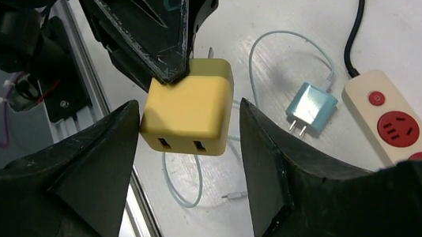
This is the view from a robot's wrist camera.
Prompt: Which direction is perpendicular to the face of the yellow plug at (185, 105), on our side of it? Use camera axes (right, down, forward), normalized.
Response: x=-0.14, y=-0.37, z=-0.92

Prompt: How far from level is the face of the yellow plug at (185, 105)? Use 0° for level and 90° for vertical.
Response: 11°

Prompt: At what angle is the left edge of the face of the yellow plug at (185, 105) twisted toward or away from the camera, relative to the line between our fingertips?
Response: Away by 9°

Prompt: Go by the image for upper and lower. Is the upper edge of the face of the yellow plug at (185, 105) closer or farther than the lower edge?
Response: Farther

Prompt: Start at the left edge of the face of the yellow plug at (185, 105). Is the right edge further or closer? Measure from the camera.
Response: Closer

